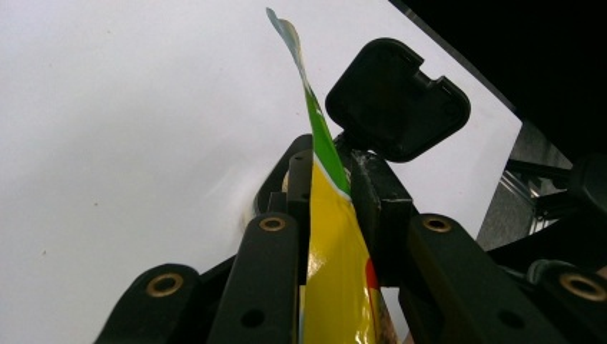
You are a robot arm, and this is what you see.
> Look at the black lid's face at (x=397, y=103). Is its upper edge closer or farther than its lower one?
closer
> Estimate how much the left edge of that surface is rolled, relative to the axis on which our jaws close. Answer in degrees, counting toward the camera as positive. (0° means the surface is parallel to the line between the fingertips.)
-25
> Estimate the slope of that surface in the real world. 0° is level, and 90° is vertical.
80°
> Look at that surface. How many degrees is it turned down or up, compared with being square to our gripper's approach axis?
32° down
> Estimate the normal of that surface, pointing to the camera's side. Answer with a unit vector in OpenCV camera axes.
[-0.43, 0.69, -0.58]
